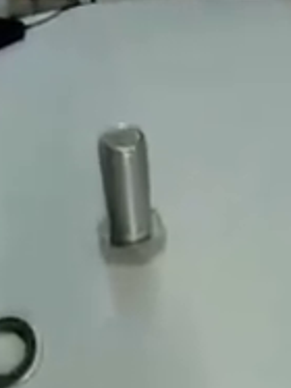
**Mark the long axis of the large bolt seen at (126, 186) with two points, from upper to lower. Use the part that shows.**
(119, 126) and (132, 246)

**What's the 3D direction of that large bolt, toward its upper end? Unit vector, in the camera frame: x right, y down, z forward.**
(-0.06, -0.76, -0.65)

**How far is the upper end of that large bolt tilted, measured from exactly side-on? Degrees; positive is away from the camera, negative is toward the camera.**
-40

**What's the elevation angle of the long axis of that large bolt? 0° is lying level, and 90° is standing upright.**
87°

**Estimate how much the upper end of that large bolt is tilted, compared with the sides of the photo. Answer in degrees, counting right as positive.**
-6

